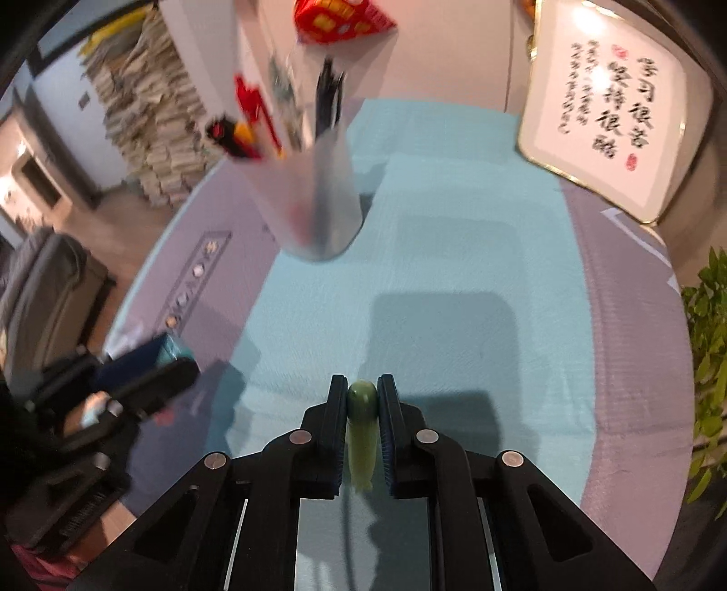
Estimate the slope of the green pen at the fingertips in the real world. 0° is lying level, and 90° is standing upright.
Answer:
43°
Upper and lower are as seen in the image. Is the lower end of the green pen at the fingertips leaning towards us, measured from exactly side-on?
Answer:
nope
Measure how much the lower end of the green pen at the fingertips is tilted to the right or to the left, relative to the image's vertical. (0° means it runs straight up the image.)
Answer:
2° left
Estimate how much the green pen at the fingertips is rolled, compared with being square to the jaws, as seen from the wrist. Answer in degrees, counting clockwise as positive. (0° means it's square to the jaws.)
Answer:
1
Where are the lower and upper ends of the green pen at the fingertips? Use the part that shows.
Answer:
[361, 492] and [364, 380]
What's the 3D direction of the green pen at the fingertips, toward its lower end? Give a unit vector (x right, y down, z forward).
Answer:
(-0.02, 0.97, 0.24)
